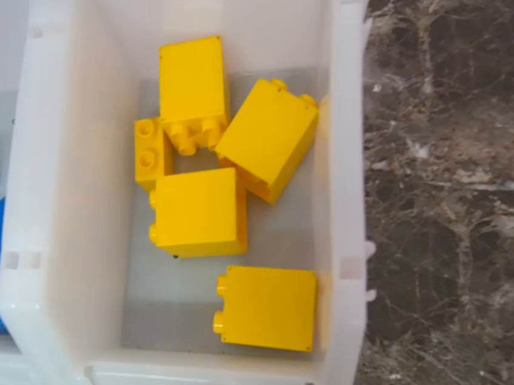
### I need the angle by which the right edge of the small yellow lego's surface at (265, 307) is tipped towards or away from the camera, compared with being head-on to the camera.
Towards by 4 degrees.

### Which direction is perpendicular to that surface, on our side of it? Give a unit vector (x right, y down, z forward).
[-0.10, -0.31, -0.95]

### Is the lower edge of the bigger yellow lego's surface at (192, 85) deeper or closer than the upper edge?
Closer.

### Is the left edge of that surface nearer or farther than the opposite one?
Farther.

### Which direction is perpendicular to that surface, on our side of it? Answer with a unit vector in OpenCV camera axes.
[-0.08, -0.30, -0.95]

